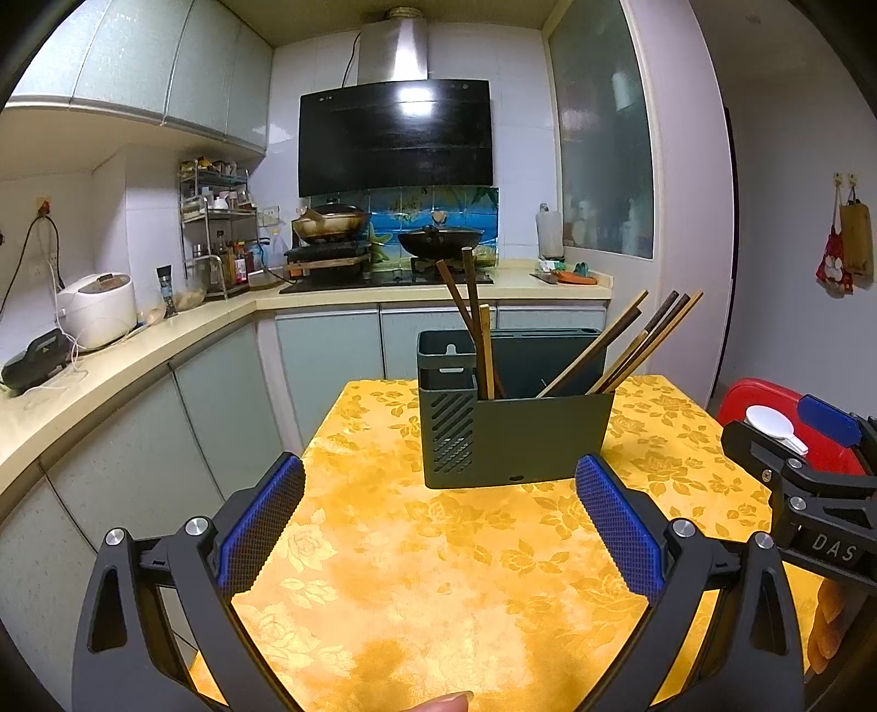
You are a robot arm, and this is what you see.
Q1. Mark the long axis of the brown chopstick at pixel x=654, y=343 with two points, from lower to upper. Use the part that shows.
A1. x=603, y=394 and x=701, y=290

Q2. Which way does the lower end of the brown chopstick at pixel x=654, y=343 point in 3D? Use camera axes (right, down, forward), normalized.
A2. x=-0.56, y=0.69, z=0.45

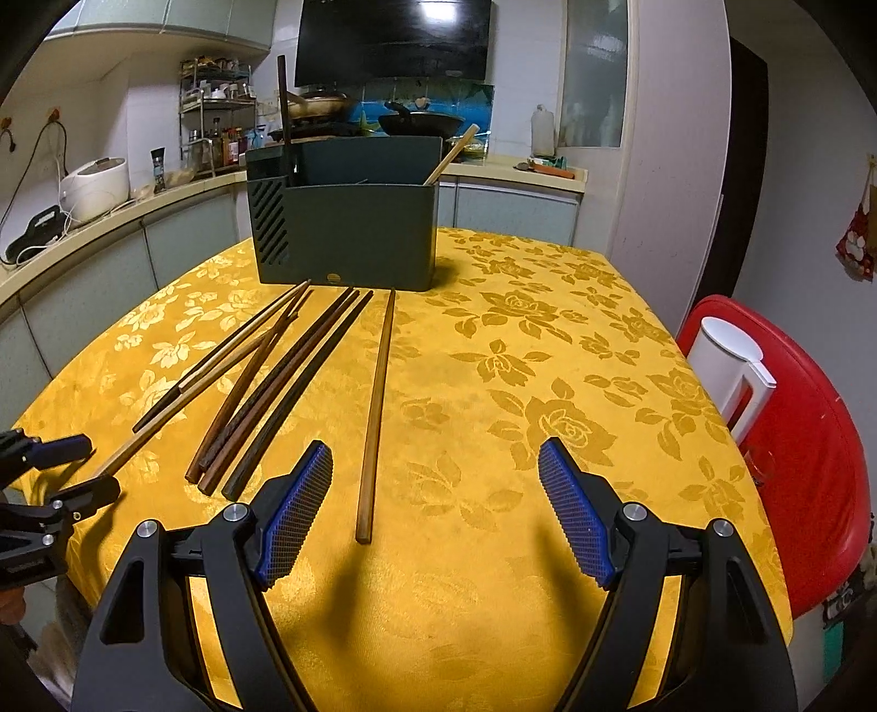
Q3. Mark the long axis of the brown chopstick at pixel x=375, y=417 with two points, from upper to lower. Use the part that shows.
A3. x=393, y=290 and x=362, y=544

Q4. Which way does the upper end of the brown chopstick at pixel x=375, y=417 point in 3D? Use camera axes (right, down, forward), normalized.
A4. x=-0.05, y=-0.57, z=0.82

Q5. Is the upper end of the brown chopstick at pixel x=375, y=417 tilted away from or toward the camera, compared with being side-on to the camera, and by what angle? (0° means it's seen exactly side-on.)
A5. 53 degrees away from the camera.

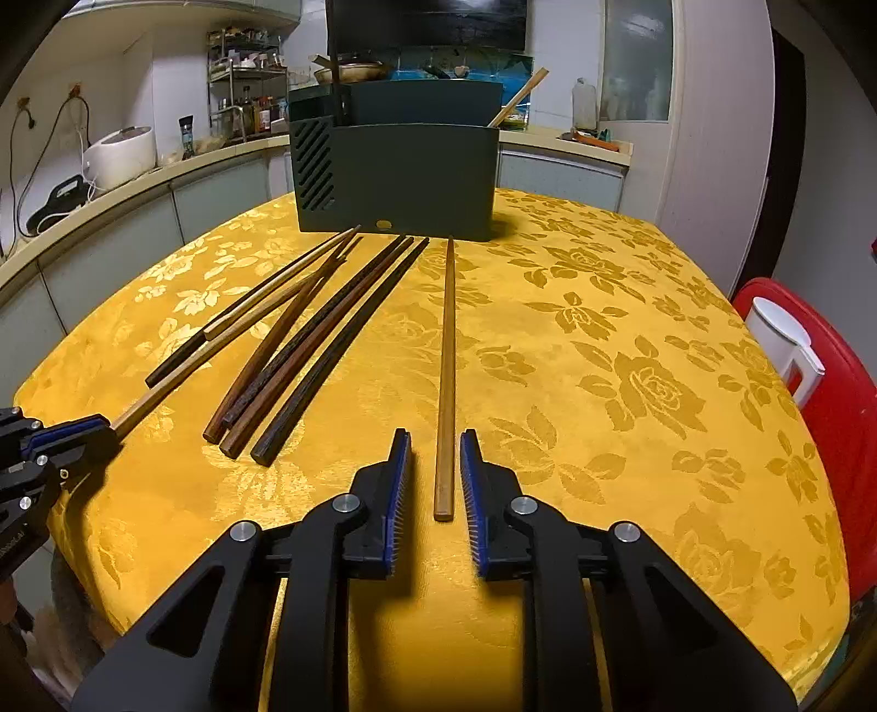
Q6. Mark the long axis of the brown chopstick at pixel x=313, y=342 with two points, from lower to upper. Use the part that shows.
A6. x=225, y=454 and x=412, y=237

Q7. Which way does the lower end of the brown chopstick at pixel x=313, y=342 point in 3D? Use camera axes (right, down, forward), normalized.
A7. x=-0.25, y=0.60, z=-0.76

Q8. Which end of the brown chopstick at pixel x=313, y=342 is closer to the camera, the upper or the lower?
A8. The lower end.

